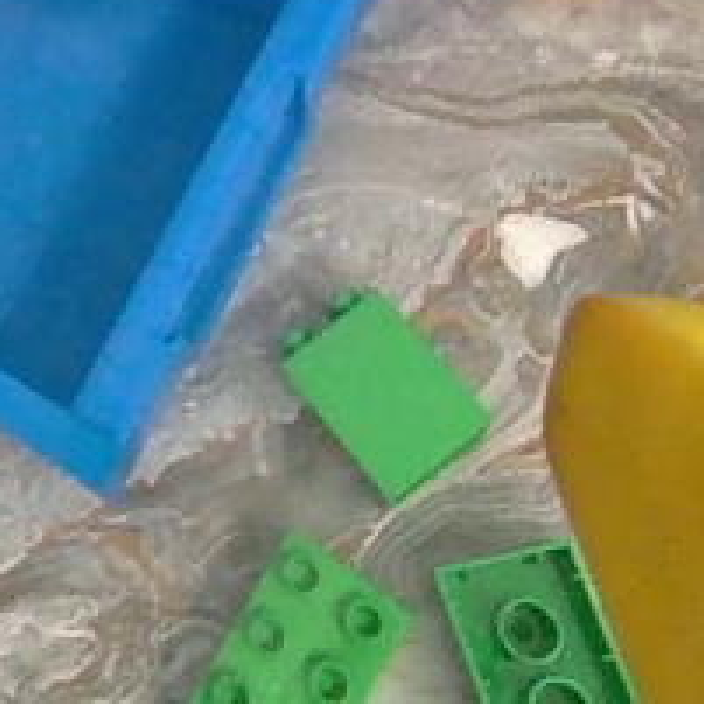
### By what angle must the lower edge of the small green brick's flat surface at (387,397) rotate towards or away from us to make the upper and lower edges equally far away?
Turn it 6° away from us

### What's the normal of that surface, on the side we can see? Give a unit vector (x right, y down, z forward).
x=-0.02, y=-0.13, z=-0.99

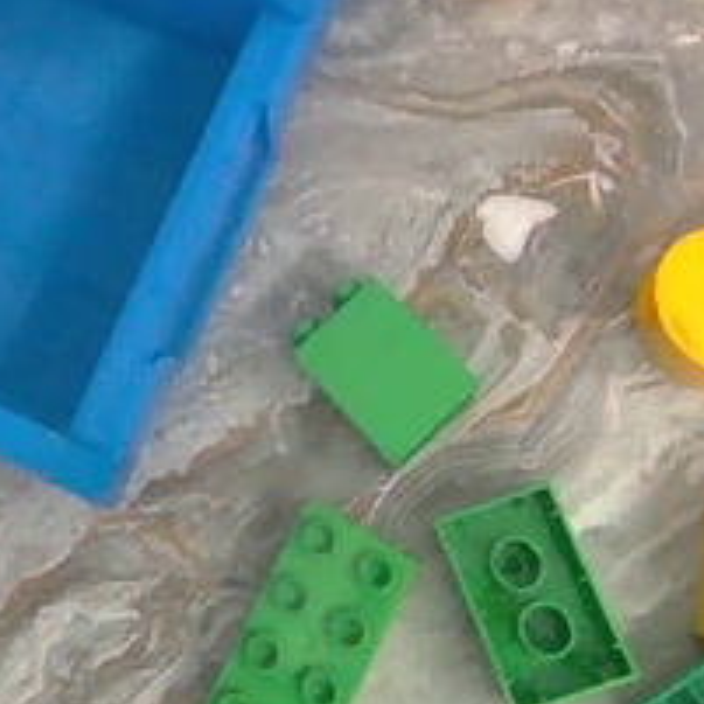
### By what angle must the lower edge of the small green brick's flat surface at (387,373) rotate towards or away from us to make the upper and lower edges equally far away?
Turn it 6° away from us

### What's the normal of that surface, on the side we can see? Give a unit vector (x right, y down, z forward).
x=-0.04, y=-0.11, z=-0.99

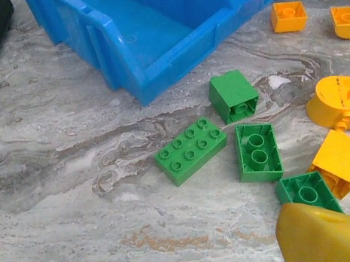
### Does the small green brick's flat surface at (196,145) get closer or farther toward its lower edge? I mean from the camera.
Closer

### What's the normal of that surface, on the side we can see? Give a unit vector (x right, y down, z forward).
x=-0.07, y=-0.53, z=-0.85

